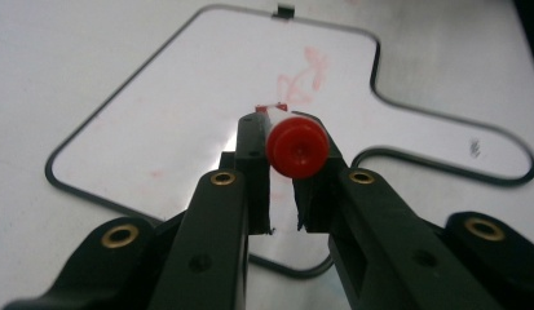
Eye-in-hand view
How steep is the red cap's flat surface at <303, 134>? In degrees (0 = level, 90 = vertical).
53°.

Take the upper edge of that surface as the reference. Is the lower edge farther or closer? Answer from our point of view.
Farther.

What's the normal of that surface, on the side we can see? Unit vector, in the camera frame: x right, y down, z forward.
[0.07, 0.28, -0.96]

